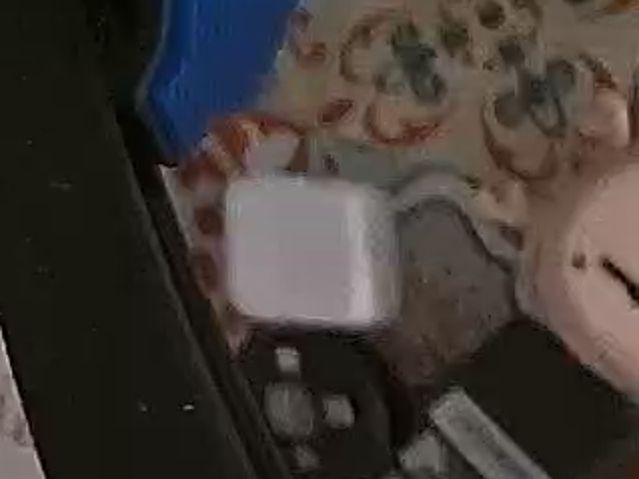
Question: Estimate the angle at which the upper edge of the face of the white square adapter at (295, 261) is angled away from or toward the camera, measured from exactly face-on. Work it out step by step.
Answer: Normal (right, down, forward): x=-0.42, y=-0.01, z=-0.91
Result: 0 degrees

